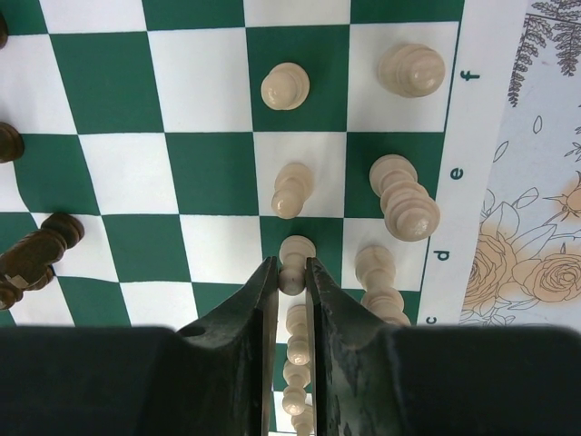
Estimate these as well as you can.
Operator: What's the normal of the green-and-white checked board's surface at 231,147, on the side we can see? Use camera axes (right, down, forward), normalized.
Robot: (-0.10, 0.42, -0.90)
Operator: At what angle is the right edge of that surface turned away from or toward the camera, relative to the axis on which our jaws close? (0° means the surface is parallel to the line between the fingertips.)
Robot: Toward the camera by 5 degrees.
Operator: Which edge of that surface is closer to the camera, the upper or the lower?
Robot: The upper edge.
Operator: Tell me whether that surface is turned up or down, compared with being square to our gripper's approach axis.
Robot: Up.
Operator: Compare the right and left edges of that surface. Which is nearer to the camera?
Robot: The right edge.
